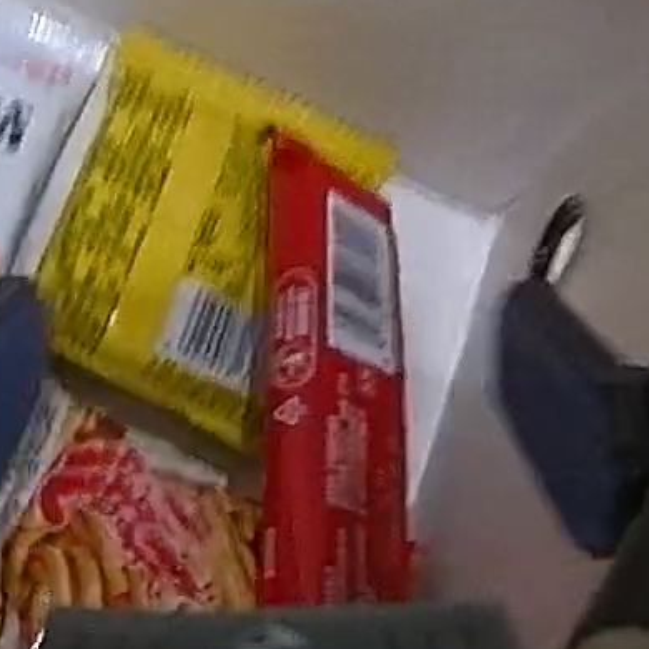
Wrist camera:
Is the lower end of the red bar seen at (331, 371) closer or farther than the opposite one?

closer

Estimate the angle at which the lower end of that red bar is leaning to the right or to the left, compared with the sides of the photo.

0 deg

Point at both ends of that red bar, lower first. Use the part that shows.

(333, 606) and (329, 136)

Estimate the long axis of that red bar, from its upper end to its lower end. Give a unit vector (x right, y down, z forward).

x=0.01, y=0.87, z=-0.49

